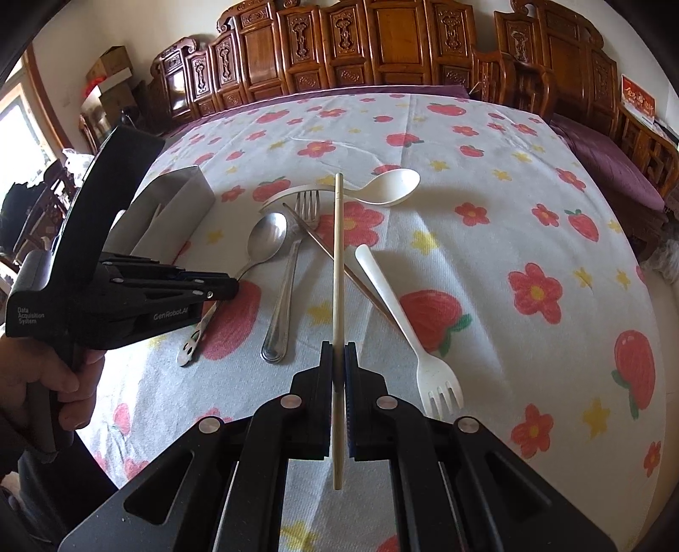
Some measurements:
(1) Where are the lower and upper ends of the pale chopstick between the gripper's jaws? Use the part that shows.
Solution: column 337, row 489 and column 339, row 173
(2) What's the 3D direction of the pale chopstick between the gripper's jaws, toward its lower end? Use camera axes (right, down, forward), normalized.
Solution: (0.00, 0.89, -0.46)
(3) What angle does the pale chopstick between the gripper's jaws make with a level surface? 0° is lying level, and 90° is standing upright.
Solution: 9°.
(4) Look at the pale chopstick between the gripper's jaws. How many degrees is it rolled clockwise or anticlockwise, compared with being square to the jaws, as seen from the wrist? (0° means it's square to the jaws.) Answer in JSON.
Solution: {"direction": "none", "degrees": 0}
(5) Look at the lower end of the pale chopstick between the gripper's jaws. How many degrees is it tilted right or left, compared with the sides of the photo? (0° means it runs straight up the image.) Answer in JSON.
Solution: {"direction": "none", "degrees": 0}
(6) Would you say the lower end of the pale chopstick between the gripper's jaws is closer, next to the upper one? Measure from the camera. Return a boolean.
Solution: True
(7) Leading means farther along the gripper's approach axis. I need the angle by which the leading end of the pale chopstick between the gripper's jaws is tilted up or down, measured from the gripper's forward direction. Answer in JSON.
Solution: {"direction": "up", "degrees": 50}
